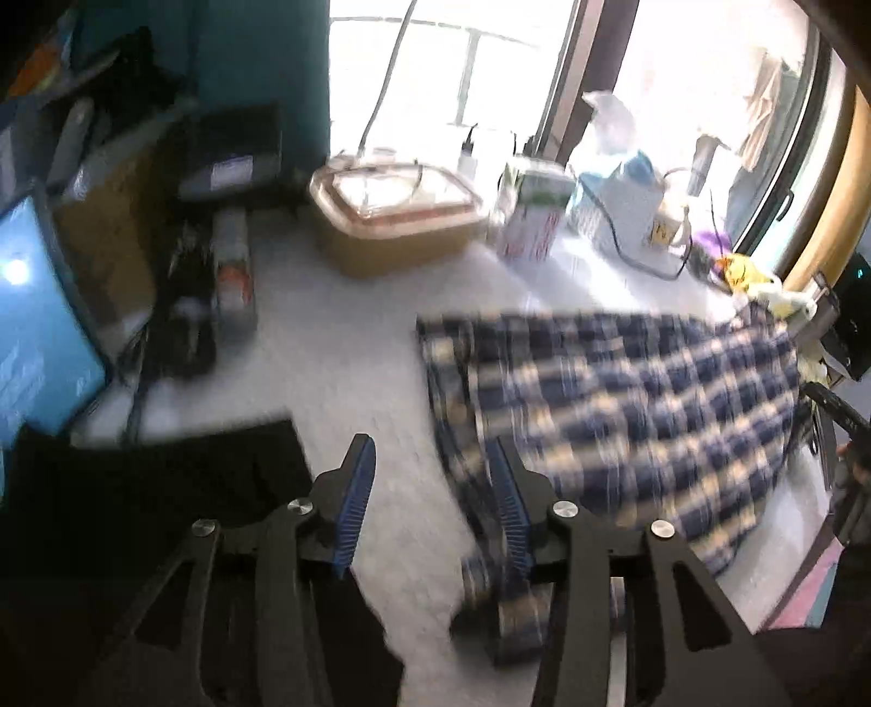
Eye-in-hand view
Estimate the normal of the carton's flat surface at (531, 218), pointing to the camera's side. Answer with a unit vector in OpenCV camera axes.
[0.24, 0.76, -0.61]
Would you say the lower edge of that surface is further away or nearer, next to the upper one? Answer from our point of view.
further away
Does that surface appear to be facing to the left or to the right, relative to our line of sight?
to the right
